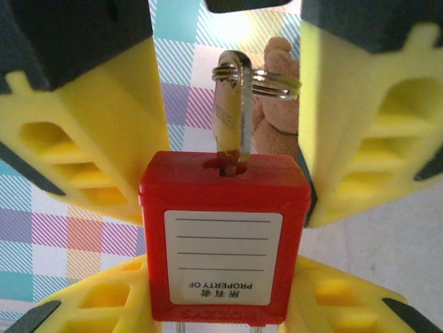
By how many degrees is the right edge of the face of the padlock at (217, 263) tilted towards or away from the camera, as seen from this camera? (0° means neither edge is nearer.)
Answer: 0°
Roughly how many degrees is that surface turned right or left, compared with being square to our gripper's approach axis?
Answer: 0°
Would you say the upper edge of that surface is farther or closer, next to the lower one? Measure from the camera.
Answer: closer
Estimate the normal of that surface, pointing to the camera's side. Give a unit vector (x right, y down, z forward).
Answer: (0.02, 0.40, -0.92)
